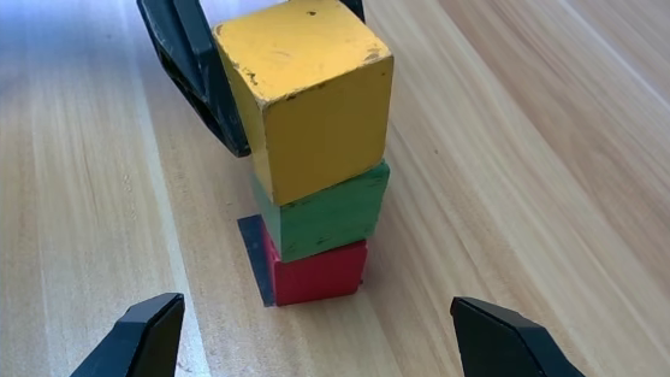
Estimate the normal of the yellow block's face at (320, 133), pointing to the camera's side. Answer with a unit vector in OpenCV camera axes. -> x=0.46, y=0.65, z=-0.61
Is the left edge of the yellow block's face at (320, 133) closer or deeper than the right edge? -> closer
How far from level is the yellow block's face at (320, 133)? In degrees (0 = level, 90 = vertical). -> 86 deg
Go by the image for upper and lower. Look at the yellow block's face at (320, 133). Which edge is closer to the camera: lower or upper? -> upper
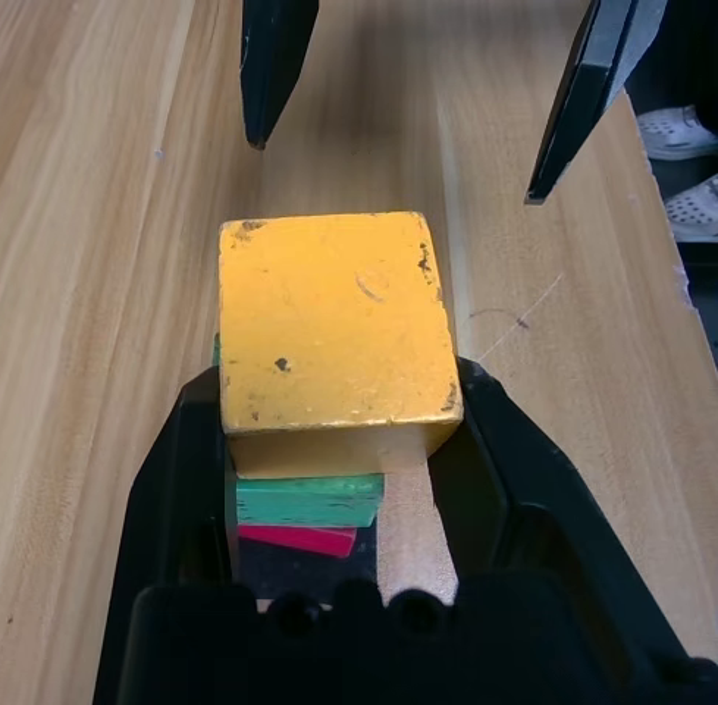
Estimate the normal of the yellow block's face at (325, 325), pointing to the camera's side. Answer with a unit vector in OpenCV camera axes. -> x=0.12, y=-0.40, z=-0.91
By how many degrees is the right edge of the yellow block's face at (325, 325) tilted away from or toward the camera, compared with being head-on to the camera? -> away by 5 deg
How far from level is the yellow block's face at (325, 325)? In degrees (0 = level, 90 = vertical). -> 5 deg
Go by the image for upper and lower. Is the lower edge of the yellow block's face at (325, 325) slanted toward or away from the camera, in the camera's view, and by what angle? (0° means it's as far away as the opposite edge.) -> toward by 26 deg
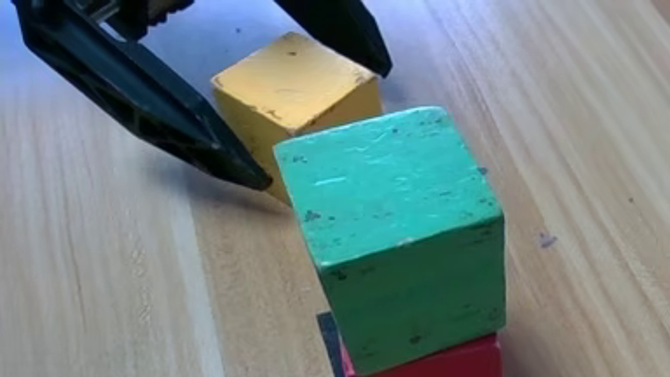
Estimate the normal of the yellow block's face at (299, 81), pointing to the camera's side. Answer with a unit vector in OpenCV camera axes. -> x=-0.17, y=-0.74, z=-0.65
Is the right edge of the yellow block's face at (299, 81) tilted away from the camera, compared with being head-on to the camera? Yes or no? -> no
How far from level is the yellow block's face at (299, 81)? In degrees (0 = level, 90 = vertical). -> 0 deg
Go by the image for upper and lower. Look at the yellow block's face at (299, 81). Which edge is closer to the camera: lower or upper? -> lower
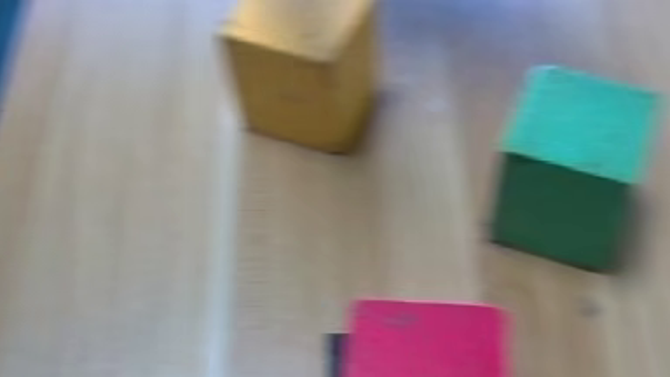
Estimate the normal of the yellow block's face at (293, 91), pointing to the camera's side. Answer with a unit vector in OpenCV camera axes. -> x=-0.38, y=0.70, z=-0.61
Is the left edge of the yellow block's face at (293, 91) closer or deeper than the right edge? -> deeper
